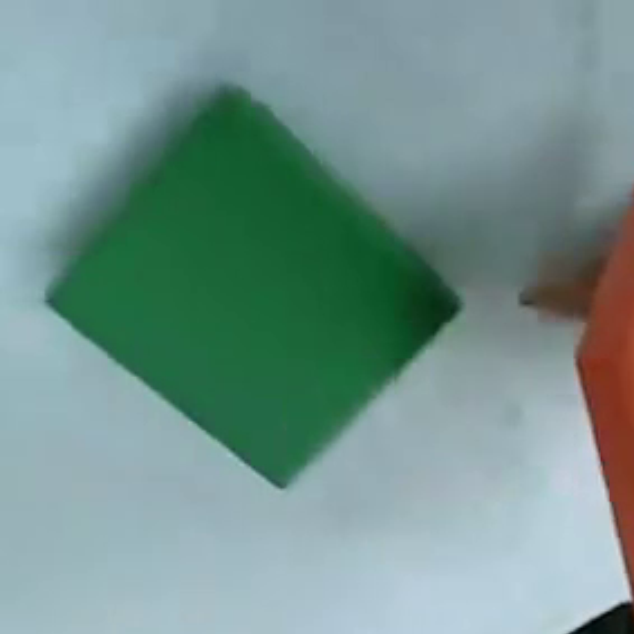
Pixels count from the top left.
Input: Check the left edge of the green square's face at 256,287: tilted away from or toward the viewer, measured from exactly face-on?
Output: away
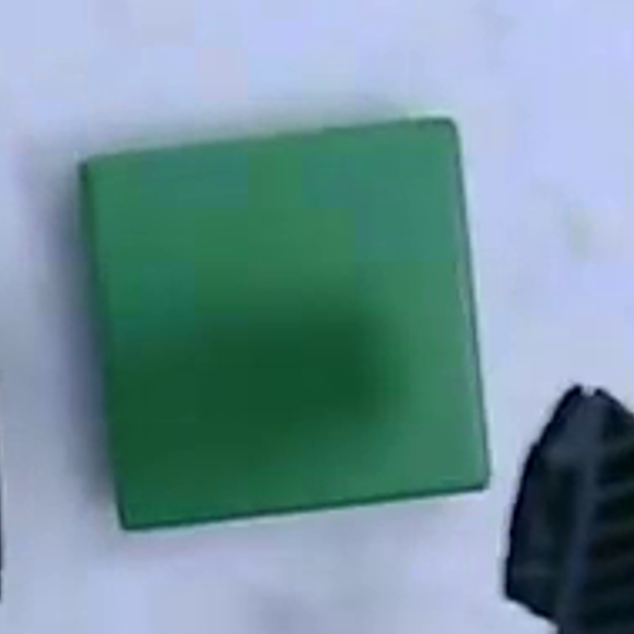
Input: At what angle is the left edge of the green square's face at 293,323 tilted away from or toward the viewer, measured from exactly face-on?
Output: 6° toward
